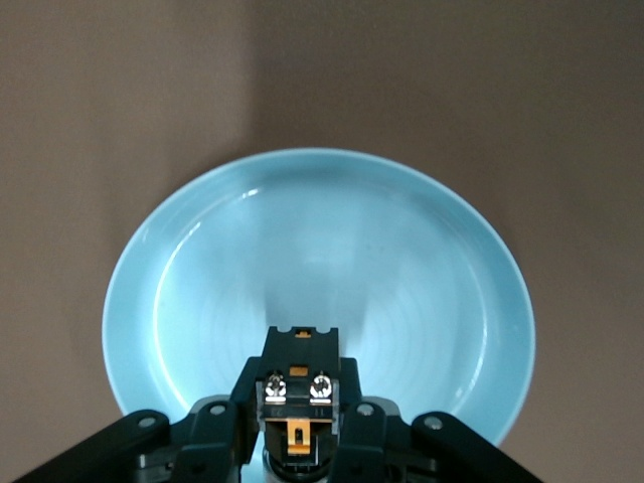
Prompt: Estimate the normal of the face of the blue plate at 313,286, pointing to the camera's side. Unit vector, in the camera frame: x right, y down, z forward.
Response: x=-0.03, y=0.33, z=-0.94

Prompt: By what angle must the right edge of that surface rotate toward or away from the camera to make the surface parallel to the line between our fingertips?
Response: Turn it 1° away from the camera

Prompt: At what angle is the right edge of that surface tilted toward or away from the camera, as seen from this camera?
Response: 3° toward the camera

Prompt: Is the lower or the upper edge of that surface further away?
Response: The lower edge

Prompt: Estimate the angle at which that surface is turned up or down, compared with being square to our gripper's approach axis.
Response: 15° down

